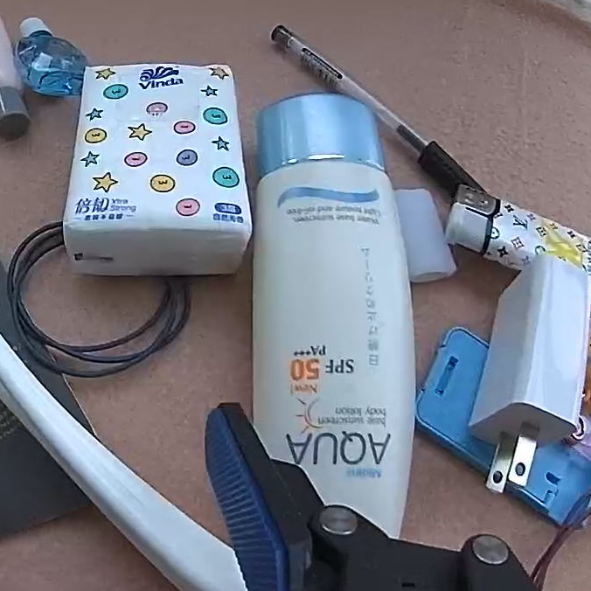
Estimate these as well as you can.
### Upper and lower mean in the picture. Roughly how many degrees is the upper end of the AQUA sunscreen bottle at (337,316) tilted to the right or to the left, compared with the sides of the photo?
4° left

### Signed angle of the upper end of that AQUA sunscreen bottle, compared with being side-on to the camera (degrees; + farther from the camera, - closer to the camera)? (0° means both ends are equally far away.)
21

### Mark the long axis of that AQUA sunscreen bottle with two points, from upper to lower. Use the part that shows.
(307,94) and (337,540)

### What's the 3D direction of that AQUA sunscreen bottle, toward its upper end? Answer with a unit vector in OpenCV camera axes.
[-0.06, -0.94, 0.34]

